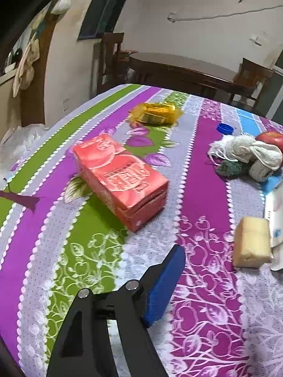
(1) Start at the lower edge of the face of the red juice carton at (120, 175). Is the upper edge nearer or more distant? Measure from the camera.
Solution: More distant.
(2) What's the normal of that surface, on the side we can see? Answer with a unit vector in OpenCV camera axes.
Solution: x=-0.01, y=-0.73, z=-0.69
